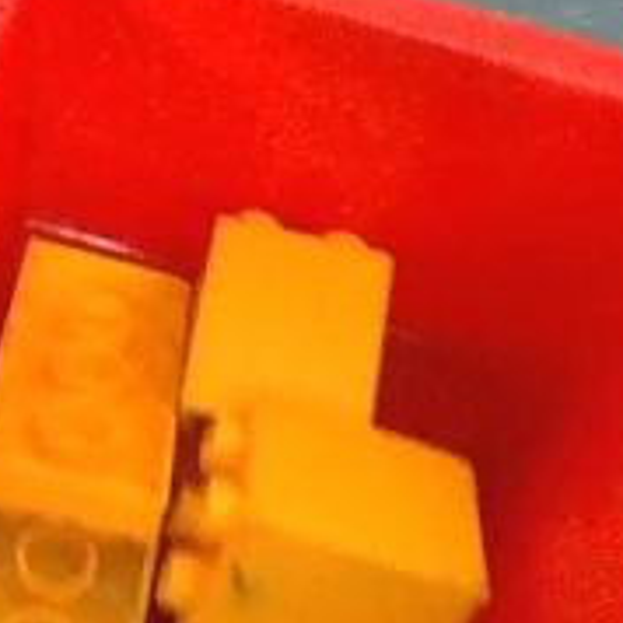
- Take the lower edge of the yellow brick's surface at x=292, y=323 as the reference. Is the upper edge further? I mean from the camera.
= yep
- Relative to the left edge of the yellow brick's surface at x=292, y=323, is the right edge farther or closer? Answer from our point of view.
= farther
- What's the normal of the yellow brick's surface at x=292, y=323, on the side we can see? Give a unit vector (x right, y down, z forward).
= x=0.22, y=-0.50, z=-0.84
